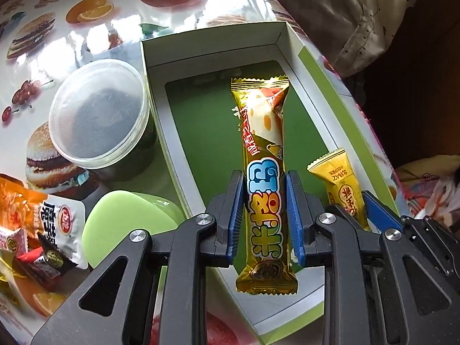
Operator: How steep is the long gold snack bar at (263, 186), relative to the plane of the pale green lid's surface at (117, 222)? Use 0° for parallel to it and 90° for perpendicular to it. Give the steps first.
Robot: Ends: lower (269, 295); upper (258, 75)
Axis, upper to lower (right, down, forward): x=0.02, y=1.00, z=-0.07
Other normal: x=0.26, y=-0.15, z=-0.95
Result: 4 degrees.
